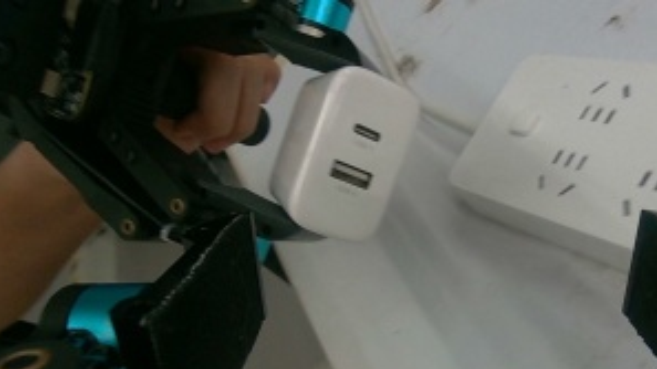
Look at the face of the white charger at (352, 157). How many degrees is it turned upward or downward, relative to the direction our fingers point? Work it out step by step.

Normal (right, down, forward): [0.14, 0.08, -0.99]
Fingers: [0.15, -0.15, 0.98]
Result: 4° upward.

